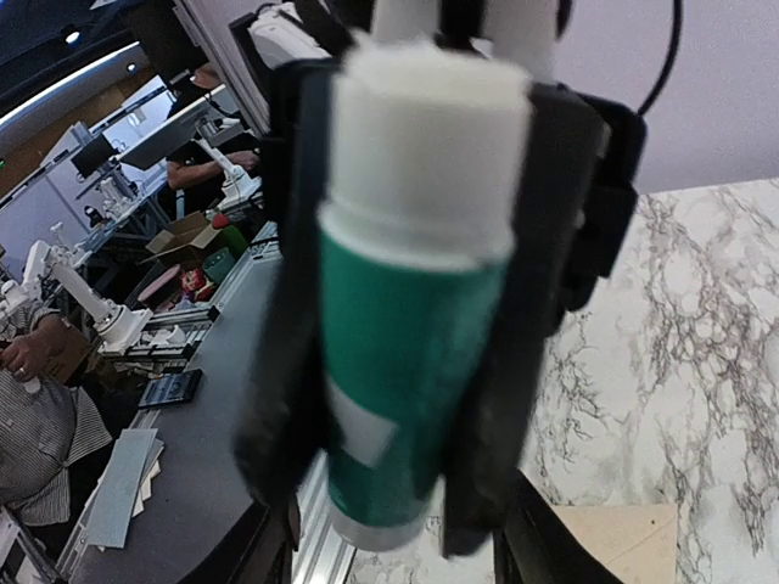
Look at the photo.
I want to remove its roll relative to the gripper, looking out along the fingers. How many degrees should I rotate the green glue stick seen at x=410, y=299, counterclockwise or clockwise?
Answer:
turn it 5 deg counterclockwise
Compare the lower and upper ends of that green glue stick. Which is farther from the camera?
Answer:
the lower end
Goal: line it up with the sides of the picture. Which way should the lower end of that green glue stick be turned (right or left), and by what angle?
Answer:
turn it 7 deg right
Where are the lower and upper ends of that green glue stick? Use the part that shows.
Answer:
x=375, y=551 and x=437, y=46
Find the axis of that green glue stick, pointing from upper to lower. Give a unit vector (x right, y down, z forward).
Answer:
[-0.08, 0.87, 0.48]
